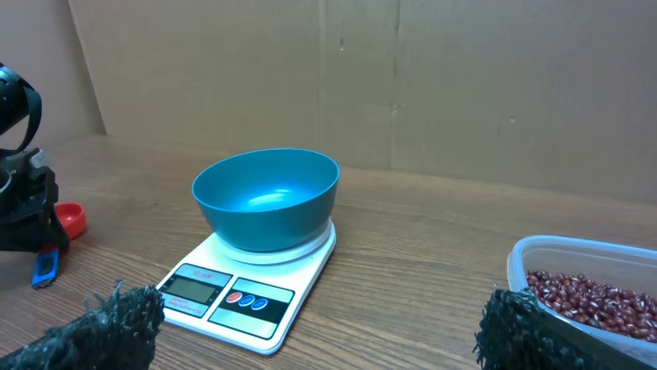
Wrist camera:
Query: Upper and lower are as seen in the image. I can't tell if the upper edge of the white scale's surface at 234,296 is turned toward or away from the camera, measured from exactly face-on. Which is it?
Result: away from the camera
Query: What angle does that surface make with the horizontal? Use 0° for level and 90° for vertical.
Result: 6 degrees
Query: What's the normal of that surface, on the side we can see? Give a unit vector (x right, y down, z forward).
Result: (-0.07, -0.85, -0.53)
